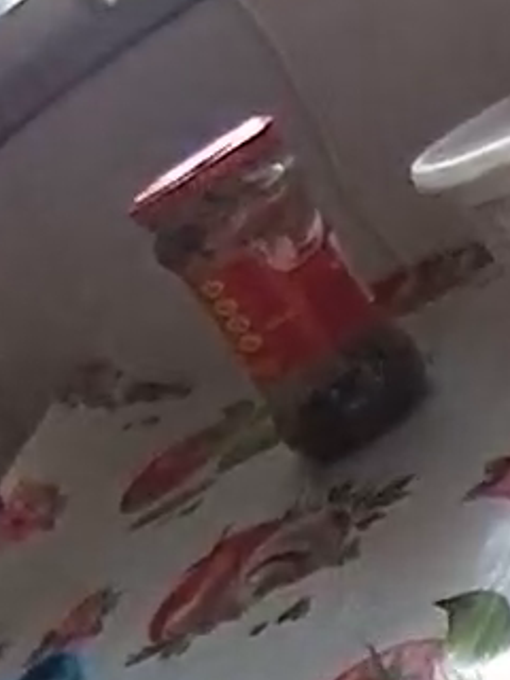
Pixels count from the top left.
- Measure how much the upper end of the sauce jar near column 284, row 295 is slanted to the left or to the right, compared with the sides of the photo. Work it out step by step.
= Ends: upper column 194, row 153; lower column 376, row 437
Result: Left by 33 deg
